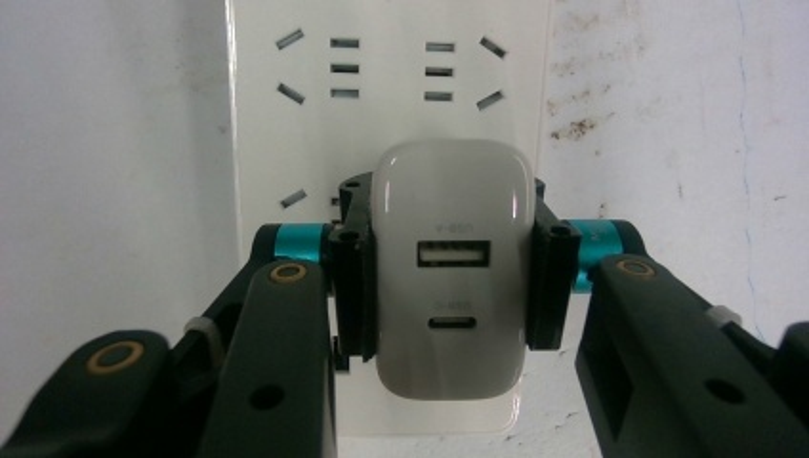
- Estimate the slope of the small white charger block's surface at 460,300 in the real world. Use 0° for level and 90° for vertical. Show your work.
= Normal (right, down, forward): x=0.01, y=0.23, z=-0.97
Up: x=0.05, y=0.20, z=-0.98
Result: 3 deg
